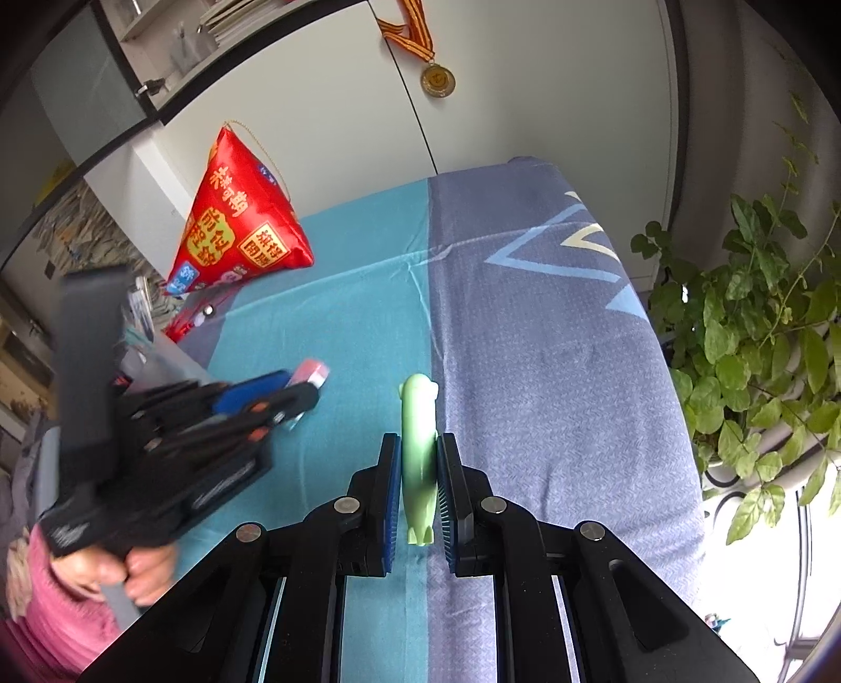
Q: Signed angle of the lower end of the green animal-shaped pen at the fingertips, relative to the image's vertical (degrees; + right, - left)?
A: 1
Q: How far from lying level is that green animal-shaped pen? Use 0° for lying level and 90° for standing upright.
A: 11°
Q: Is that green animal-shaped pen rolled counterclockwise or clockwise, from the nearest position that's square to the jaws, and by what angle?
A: counterclockwise by 1°
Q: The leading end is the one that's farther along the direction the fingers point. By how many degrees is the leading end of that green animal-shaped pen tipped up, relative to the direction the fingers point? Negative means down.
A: 52
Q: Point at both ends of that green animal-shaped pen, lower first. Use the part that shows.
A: (420, 545) and (417, 374)
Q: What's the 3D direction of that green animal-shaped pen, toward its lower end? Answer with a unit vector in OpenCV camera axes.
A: (0.02, 0.90, -0.45)
